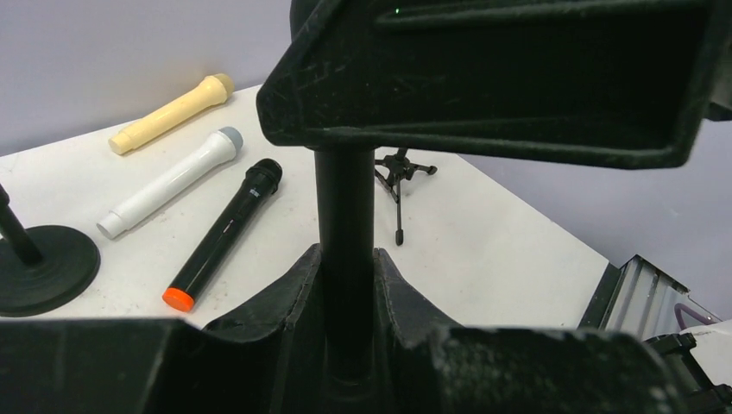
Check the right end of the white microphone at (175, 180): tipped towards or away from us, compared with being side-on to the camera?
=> away
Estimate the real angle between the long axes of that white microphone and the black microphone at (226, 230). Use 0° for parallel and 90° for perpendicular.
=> 12°
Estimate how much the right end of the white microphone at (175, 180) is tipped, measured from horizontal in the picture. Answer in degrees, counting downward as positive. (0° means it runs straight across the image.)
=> -36
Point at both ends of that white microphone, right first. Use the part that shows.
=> (240, 133) and (102, 233)
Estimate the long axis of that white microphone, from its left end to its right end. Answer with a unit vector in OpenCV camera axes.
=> x=0.47, y=-0.61, z=0.64
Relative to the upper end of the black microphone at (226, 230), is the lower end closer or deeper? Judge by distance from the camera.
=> closer
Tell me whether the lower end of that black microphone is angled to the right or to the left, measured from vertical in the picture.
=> left
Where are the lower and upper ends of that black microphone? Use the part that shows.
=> (173, 307) and (275, 161)
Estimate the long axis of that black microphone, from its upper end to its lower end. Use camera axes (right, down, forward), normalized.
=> x=-0.28, y=0.70, z=-0.66
